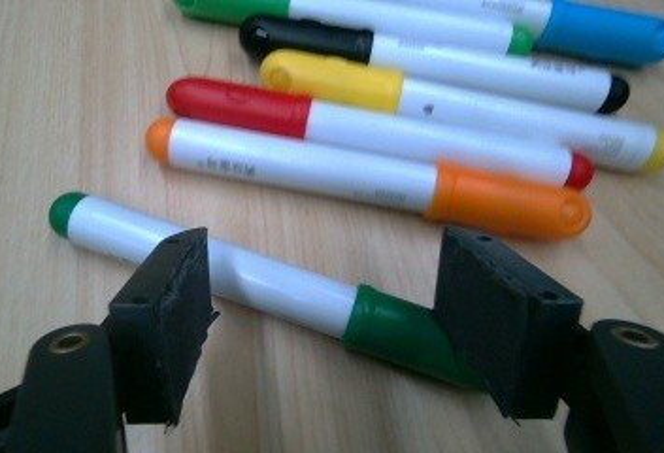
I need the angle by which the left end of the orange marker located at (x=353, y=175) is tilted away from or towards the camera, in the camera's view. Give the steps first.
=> Ends: left (x=146, y=134); right (x=589, y=222)
Axis, right to left (right, down, forward): (-0.98, -0.20, -0.03)
Result: towards by 4 degrees
